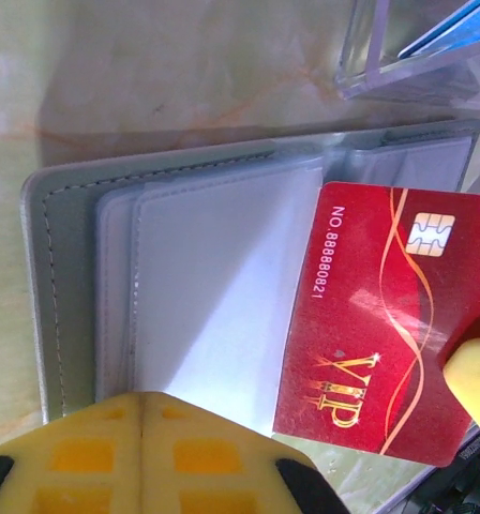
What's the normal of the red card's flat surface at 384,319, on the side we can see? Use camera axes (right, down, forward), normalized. [-0.11, 0.31, -0.94]
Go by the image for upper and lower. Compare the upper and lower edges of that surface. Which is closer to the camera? the upper edge
